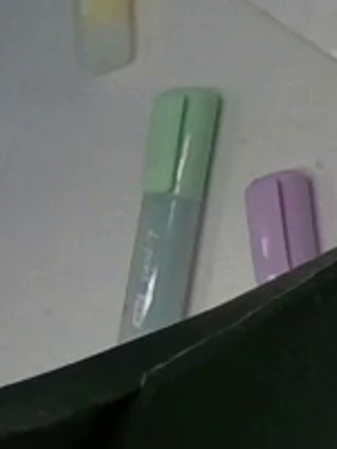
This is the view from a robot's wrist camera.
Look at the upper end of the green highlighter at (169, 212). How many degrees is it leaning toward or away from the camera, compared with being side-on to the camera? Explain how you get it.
Ends: upper (187, 86); lower (152, 341)
Axis, lower to upper (right, down, forward): [0.10, -0.99, 0.01]
Result: 1° away from the camera
